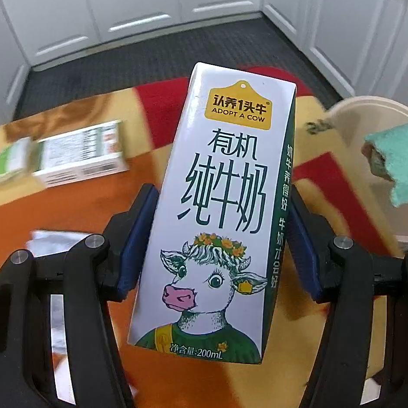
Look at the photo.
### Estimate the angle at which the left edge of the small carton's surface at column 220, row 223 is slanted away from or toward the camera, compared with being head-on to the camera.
4 degrees toward

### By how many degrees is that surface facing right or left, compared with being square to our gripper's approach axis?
3 degrees right

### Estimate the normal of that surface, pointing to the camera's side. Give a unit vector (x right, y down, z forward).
x=0.01, y=-0.14, z=-0.99

